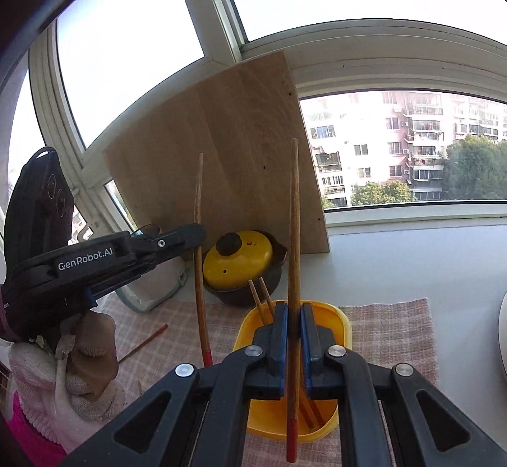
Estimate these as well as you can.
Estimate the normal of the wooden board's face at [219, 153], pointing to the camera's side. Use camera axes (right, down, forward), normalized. [-0.32, 0.57, -0.76]
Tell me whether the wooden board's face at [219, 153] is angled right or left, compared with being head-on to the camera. Left.
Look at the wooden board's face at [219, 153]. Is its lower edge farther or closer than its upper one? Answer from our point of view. Farther.
